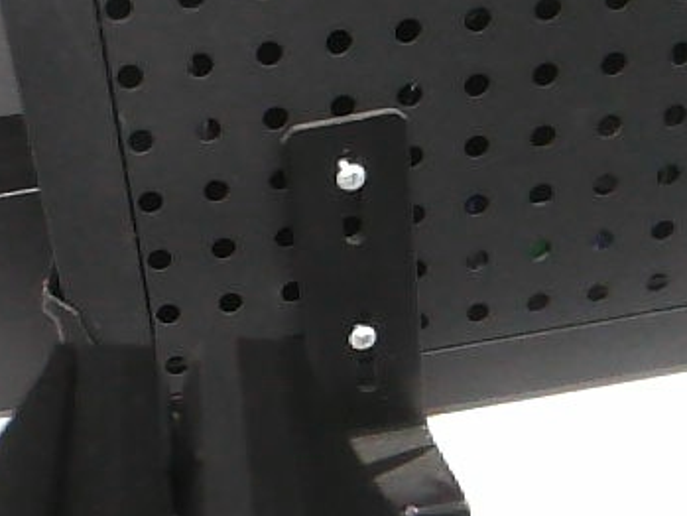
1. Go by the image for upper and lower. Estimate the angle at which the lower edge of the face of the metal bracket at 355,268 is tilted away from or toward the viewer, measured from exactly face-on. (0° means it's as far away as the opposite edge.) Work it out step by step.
Normal (right, down, forward): x=0.25, y=0.48, z=-0.84
Result: away by 30°
